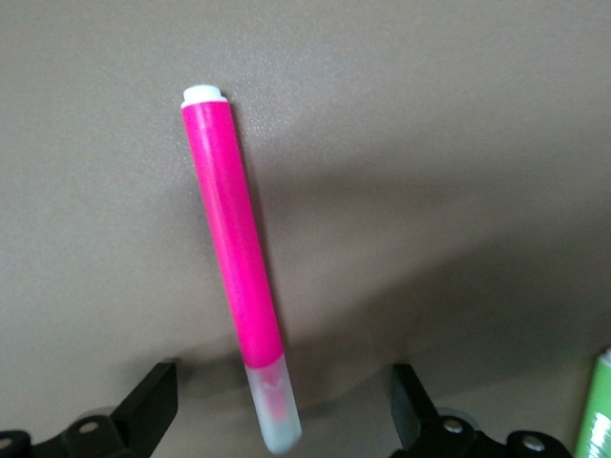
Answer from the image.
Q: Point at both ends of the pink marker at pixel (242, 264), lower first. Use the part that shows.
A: (287, 451) and (199, 85)
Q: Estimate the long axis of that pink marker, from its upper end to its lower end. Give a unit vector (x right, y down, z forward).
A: x=0.19, y=0.96, z=0.20
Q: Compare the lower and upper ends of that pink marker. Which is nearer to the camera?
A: Upper.
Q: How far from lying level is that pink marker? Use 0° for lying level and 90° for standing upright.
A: 0°.
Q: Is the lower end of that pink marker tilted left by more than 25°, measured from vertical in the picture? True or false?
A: False.
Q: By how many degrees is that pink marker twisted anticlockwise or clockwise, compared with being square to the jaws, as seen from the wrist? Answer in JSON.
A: {"direction": "anticlockwise", "degrees": 10}
